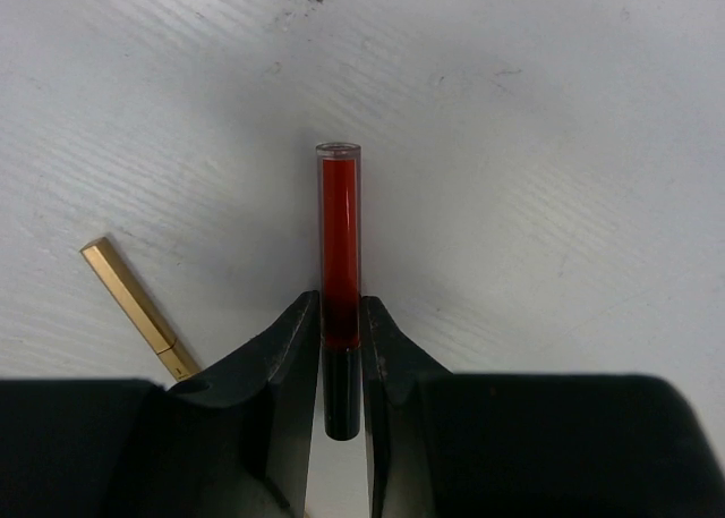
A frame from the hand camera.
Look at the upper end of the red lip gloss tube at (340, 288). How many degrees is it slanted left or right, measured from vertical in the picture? 0 deg
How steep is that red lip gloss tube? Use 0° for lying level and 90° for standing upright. 1 deg
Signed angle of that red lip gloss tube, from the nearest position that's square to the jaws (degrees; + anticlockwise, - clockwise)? -1
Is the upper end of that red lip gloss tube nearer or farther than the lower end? nearer
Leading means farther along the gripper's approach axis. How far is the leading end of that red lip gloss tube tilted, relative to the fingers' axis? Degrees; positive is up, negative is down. 60
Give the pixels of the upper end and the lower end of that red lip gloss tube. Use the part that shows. (339, 143) and (341, 440)
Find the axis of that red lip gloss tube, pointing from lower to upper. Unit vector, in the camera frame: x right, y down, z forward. [0.01, -0.93, -0.37]
